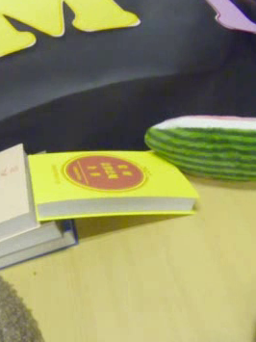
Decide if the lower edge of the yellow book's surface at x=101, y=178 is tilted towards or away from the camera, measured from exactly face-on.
towards the camera
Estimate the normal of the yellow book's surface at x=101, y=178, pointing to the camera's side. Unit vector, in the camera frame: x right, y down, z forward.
x=0.12, y=-0.86, z=-0.49
